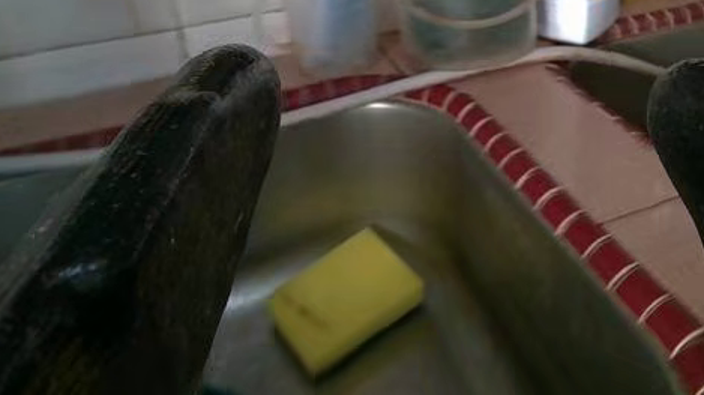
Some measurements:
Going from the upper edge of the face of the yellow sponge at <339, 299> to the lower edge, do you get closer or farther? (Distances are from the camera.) closer
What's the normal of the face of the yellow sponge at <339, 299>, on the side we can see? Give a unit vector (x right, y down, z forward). (-0.12, -0.63, -0.77)
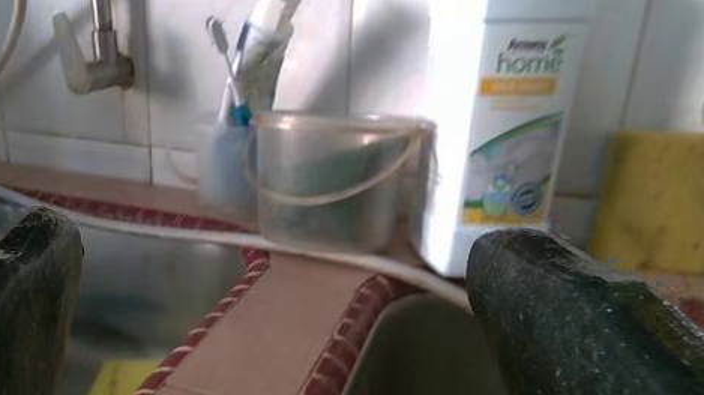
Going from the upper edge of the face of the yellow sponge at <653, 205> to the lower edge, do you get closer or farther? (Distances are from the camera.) farther
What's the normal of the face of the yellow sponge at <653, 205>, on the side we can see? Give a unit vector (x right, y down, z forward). (-0.21, 0.24, -0.95)
